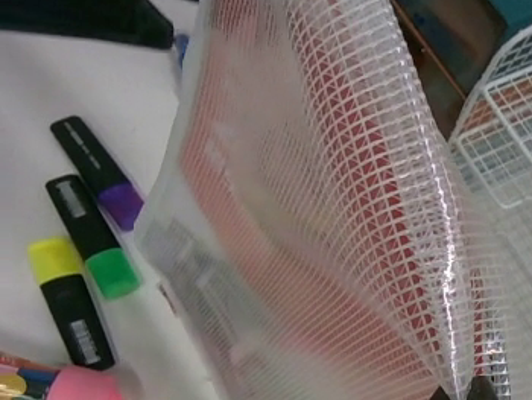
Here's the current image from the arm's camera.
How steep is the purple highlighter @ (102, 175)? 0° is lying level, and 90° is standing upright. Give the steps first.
Ends: lower (138, 225); upper (62, 119)
Axis, upper to lower (right, down, forward): (0.52, 0.74, -0.43)
Up: (0.00, -0.46, -0.89)
Result: 2°
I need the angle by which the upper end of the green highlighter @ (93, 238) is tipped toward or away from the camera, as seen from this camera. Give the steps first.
Ends: upper (56, 178); lower (126, 293)
Axis, lower to upper (right, down, forward): (-0.47, -0.76, 0.45)
Result: Away from the camera by 30°
